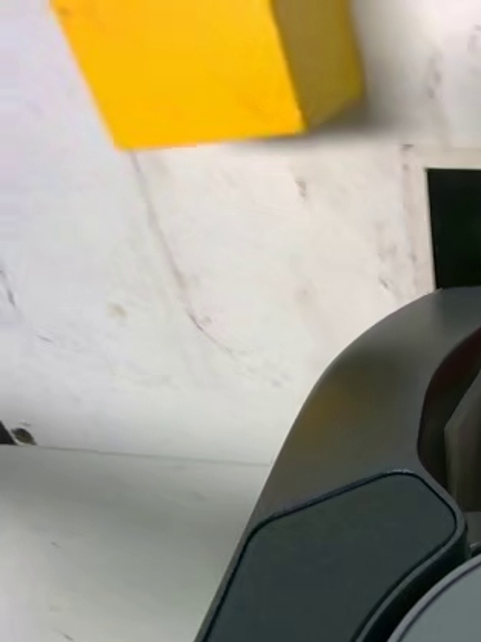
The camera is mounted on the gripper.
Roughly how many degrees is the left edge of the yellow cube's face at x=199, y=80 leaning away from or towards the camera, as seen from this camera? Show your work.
Normal (right, down, forward): [-0.41, 0.44, -0.80]
Result: Away from the camera by 28 degrees
